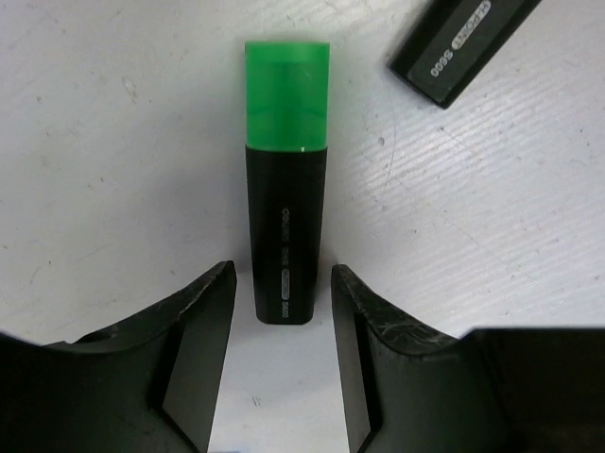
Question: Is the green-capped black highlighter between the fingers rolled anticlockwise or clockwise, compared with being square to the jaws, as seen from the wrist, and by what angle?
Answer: Clockwise by 1 degree

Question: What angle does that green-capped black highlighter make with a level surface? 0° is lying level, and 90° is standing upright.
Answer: 1 degree

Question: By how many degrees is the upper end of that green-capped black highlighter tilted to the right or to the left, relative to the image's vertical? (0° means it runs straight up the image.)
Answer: 0 degrees

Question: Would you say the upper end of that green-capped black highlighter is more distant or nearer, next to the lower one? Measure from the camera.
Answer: Nearer

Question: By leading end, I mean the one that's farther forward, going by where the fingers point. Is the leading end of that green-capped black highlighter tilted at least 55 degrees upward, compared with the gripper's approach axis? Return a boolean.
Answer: True

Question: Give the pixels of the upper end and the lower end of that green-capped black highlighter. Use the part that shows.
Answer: [286, 42] and [287, 324]

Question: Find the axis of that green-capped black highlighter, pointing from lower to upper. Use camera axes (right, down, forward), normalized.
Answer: (0.01, -0.91, -0.41)

